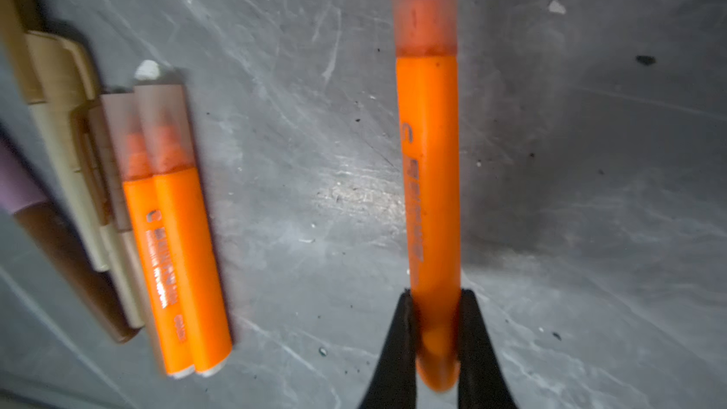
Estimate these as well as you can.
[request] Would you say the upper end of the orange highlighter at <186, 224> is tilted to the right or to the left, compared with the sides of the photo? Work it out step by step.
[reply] Ends: upper <155, 84>; lower <218, 370>
Result: to the left
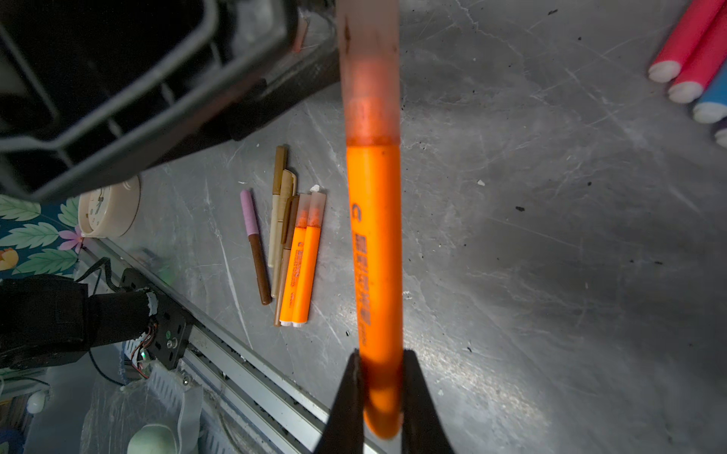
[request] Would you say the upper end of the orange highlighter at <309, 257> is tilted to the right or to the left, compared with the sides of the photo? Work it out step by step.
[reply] Ends: upper <319, 192>; lower <298, 327>
Result: to the right
